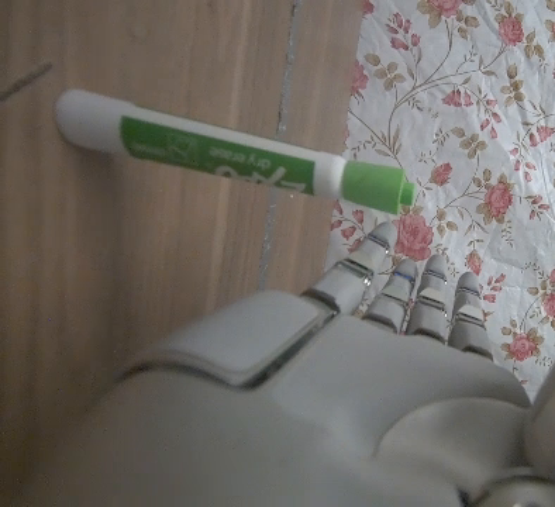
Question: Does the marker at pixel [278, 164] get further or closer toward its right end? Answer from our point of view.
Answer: Closer.

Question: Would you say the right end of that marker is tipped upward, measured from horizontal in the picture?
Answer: Nope.

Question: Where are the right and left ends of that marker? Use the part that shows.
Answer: [414, 194] and [55, 114]

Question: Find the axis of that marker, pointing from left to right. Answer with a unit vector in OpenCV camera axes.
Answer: (0.94, 0.16, -0.30)

